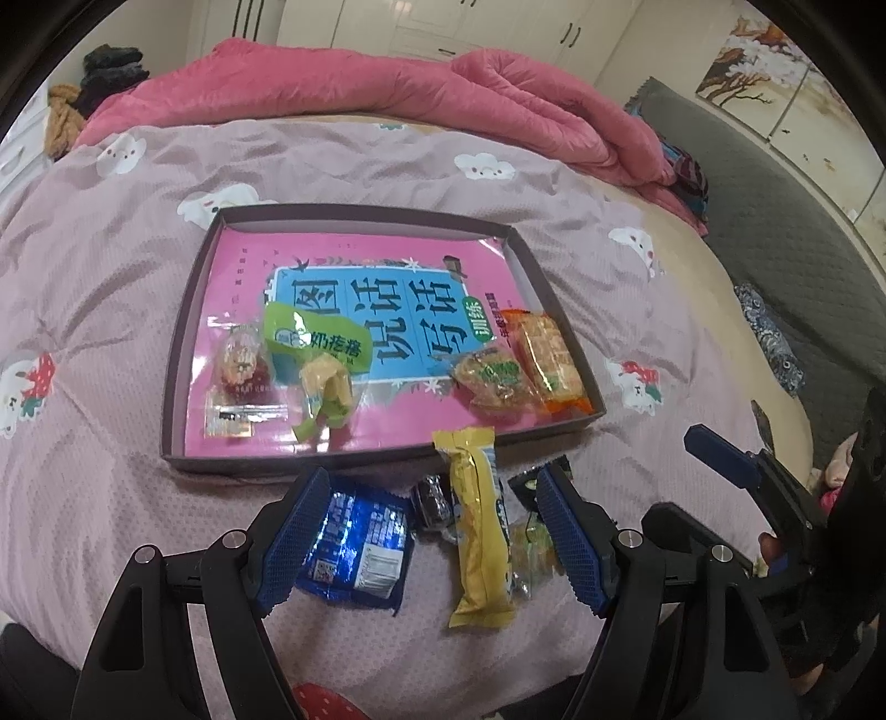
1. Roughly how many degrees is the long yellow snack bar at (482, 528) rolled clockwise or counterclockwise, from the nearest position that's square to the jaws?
6° counterclockwise.
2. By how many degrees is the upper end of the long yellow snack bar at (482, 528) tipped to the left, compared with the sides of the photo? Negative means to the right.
6
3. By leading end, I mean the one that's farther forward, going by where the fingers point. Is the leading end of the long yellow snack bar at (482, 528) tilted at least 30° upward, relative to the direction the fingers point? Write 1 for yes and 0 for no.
1
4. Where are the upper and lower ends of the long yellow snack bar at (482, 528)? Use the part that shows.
(471, 427) and (490, 628)
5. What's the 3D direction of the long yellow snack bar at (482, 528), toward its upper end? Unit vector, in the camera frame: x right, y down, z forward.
(-0.09, -0.88, 0.47)
